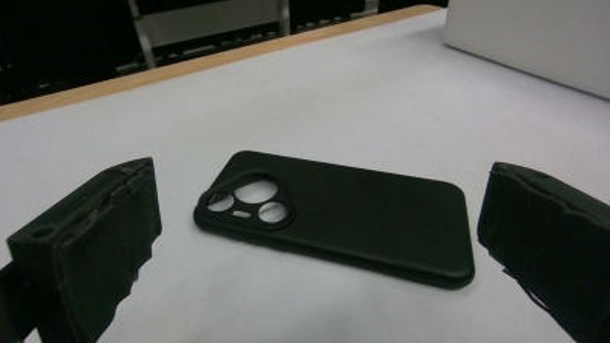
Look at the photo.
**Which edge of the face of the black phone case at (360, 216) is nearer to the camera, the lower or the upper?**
Lower.

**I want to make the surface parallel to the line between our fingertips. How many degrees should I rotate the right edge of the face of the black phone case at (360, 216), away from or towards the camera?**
Turn it 2° away from the camera.

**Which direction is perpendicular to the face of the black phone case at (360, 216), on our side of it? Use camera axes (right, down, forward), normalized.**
x=-0.01, y=-0.75, z=-0.66

